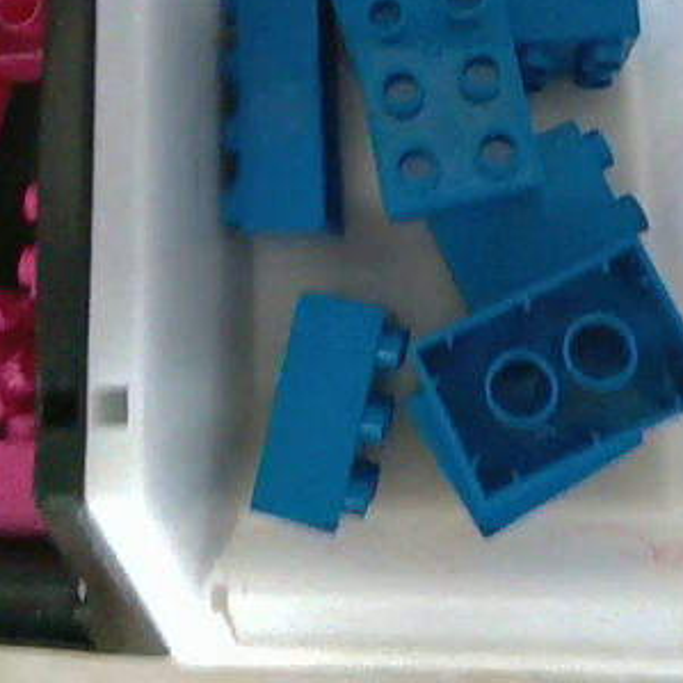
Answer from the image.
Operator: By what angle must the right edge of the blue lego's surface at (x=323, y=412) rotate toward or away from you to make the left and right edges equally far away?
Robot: Turn it 10 degrees away from me
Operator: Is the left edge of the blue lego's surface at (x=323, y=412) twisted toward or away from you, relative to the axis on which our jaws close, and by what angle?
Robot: 9 degrees away
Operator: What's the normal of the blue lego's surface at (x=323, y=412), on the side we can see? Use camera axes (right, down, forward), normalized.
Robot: [-0.15, 0.01, -0.99]
